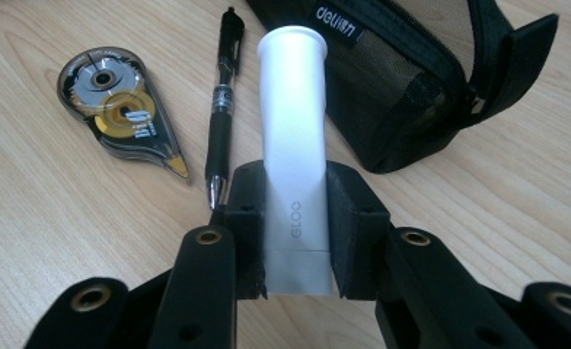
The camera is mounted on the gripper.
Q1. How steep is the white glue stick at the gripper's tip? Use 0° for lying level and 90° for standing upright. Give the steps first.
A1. Ends: upper (x=286, y=26); lower (x=299, y=294)
Axis, lower to upper (right, down, forward): [-0.04, -0.97, 0.24]
Up: [0.09, -0.46, -0.88]
Result: 13°

